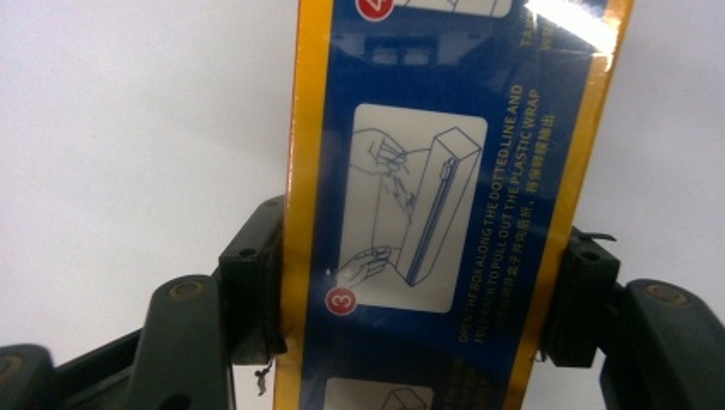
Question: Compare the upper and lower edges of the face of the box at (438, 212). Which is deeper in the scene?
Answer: lower

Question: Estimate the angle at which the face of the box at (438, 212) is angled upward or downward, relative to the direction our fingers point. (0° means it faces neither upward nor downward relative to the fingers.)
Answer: up by 3 degrees

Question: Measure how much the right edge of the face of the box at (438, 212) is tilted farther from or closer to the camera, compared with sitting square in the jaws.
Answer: closer by 2 degrees

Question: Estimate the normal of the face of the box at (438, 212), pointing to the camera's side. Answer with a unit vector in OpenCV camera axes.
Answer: x=-0.03, y=0.26, z=-0.96

